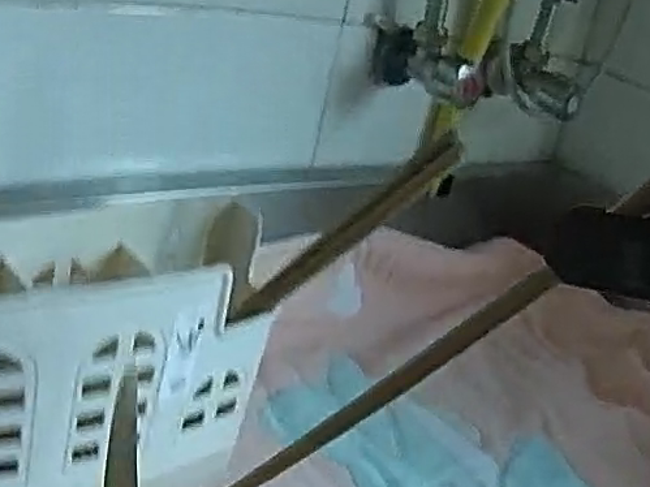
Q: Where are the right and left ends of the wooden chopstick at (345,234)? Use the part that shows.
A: (458,144) and (230,324)
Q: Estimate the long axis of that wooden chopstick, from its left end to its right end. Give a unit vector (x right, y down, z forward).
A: [0.75, -0.59, -0.31]
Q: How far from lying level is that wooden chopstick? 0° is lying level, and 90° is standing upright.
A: 56 degrees
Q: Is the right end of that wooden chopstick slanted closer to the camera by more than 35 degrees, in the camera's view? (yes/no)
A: no
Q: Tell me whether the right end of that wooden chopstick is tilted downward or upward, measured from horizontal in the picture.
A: upward
